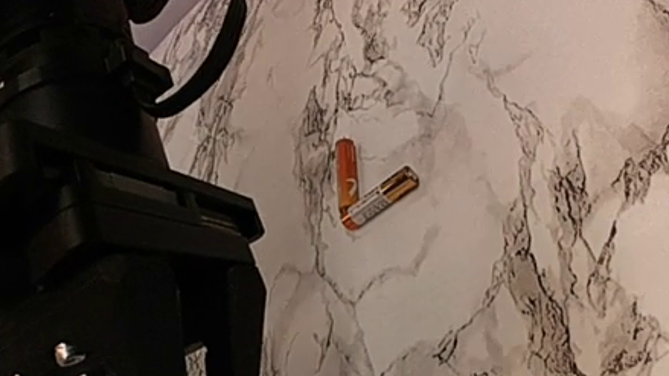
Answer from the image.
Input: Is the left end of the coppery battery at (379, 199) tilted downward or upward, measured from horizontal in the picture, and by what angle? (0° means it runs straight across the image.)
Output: down by 36 deg
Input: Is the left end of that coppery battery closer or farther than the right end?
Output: farther
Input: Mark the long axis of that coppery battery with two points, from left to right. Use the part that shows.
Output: (344, 225) and (415, 173)
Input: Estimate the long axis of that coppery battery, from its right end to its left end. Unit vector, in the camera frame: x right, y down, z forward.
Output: [-0.71, 0.57, 0.41]
